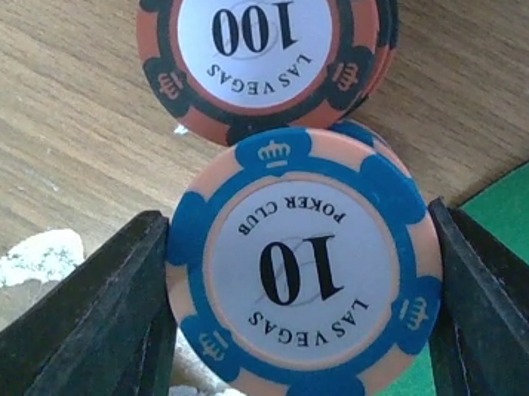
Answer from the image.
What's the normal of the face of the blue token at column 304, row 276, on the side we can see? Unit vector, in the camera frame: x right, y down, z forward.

x=-0.16, y=0.25, z=-0.95

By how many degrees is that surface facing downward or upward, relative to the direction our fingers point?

27° upward.

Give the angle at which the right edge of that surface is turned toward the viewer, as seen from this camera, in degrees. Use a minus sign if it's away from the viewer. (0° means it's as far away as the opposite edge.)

6

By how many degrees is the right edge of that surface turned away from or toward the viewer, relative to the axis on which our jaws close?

6° toward the viewer.

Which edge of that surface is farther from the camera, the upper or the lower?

The lower edge.

